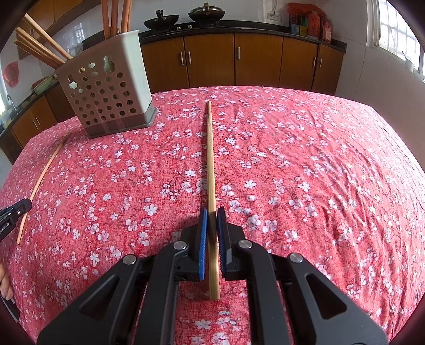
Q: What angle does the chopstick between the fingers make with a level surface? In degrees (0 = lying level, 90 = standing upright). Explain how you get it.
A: Ends: lower (214, 299); upper (209, 100)
Axis, upper to lower (right, down, forward): (0.02, 0.76, -0.65)
Up: (-0.05, -0.64, -0.76)
Result: 1 degree
